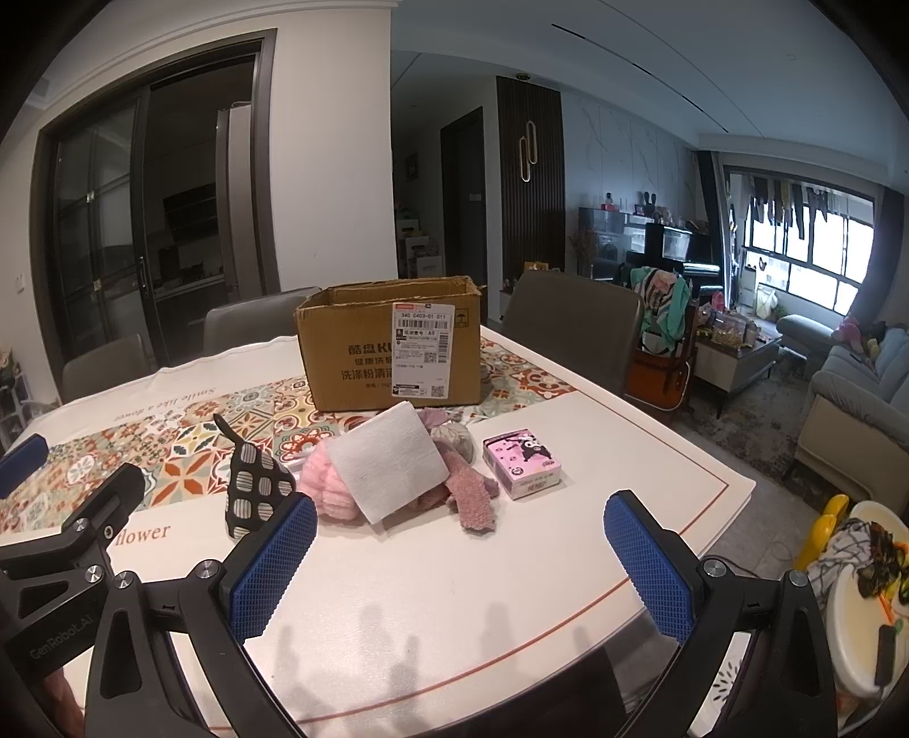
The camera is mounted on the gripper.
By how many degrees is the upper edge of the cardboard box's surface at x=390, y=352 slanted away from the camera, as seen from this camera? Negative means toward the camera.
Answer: -22
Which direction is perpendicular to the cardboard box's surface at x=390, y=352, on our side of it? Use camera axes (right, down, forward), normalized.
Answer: [0.05, 0.42, -0.91]
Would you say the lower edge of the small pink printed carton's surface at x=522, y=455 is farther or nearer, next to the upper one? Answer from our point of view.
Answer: Nearer
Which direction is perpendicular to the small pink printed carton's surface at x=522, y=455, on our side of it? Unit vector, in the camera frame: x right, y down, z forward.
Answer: [-0.05, -0.91, -0.40]
